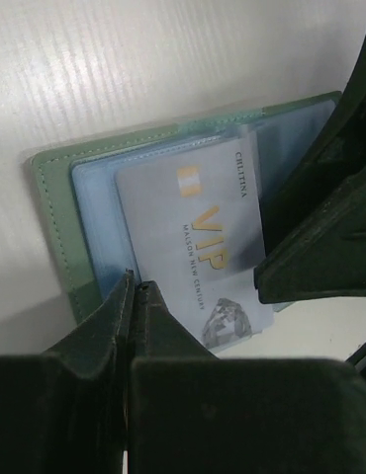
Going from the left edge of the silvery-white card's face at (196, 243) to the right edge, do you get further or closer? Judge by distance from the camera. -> further
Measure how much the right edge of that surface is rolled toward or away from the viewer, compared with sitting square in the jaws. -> away by 15°
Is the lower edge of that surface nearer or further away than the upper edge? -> further away
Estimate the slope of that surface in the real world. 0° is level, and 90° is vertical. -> 17°
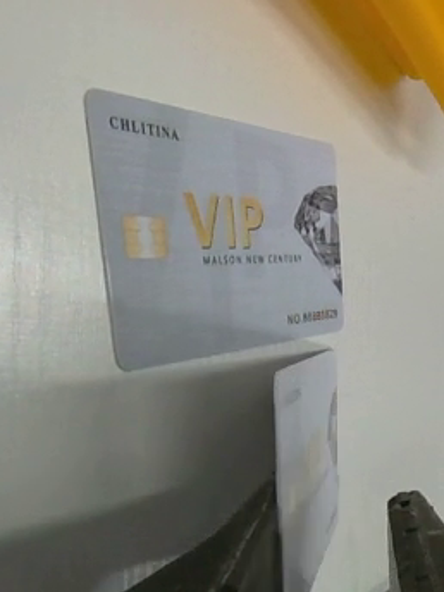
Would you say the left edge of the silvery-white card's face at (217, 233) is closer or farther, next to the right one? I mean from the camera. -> closer
